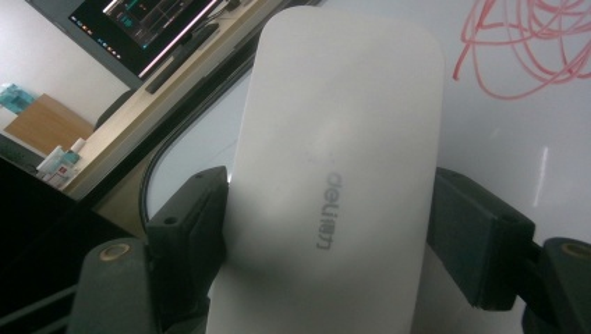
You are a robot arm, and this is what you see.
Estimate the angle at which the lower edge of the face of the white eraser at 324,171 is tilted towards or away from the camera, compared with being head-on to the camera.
5 degrees towards
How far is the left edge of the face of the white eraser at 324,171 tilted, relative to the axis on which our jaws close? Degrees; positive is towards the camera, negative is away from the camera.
-2
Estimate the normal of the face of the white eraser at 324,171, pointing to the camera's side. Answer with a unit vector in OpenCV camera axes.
(-0.03, -0.10, -0.99)
